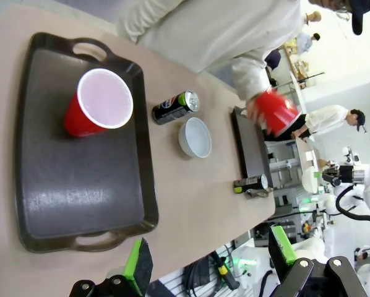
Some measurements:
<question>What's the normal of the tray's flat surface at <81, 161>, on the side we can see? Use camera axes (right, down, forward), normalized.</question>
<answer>(0.76, -0.22, -0.61)</answer>
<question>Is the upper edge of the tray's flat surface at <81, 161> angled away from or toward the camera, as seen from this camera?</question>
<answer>Away</answer>
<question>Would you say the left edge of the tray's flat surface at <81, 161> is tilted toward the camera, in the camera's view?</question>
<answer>Yep</answer>
